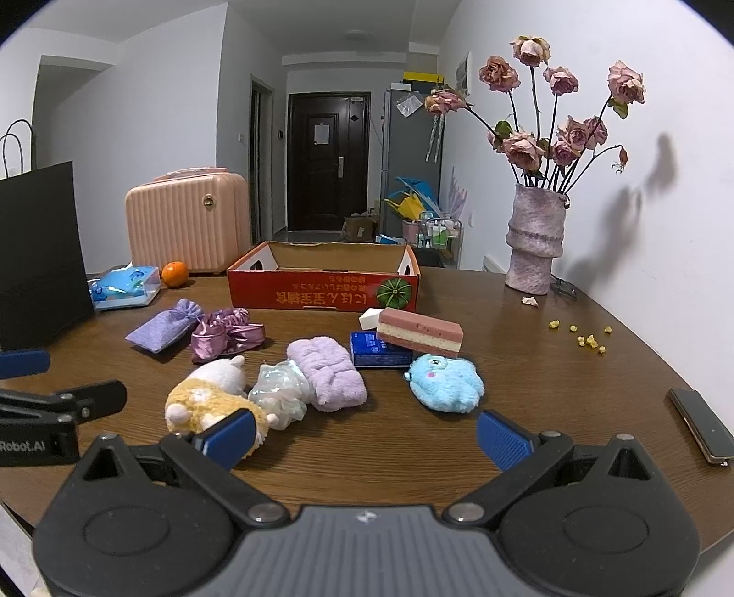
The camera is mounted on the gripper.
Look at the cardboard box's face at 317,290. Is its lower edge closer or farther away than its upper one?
farther away
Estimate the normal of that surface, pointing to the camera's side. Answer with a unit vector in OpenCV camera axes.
(-0.03, 0.40, -0.91)
